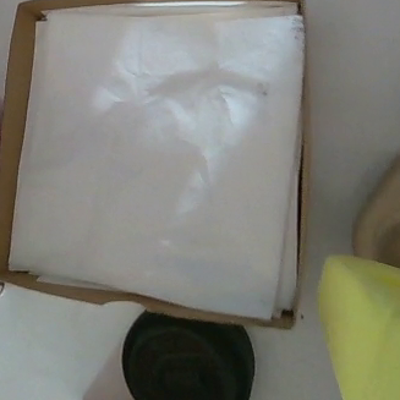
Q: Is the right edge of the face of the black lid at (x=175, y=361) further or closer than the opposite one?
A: Closer
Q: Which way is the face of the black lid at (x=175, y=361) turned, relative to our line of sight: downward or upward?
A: Down
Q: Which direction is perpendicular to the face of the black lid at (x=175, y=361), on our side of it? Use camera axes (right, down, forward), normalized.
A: (-0.27, 0.11, -0.96)
